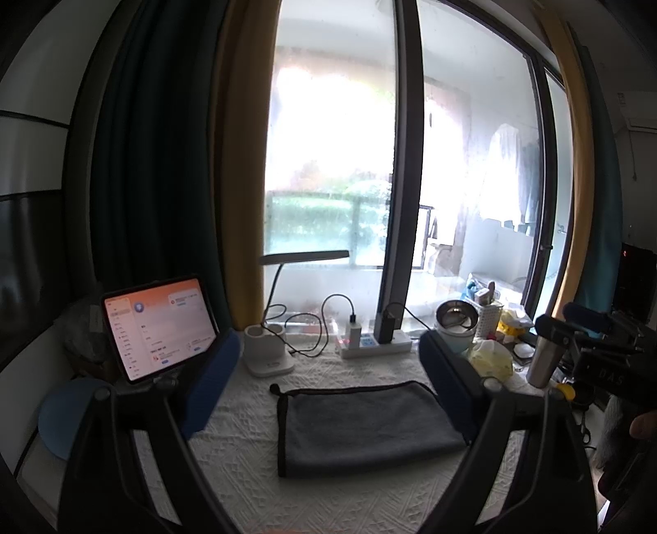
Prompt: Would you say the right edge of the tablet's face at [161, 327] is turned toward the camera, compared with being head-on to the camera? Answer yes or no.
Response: No

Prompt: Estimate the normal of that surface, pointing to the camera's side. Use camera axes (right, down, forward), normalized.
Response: [0.81, -0.25, -0.54]

